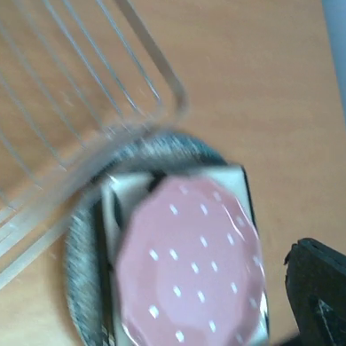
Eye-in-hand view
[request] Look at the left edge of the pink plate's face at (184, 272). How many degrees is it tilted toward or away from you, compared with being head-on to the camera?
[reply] toward me by 45 deg
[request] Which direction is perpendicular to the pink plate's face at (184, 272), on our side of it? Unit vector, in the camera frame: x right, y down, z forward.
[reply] [0.68, -0.08, -0.73]
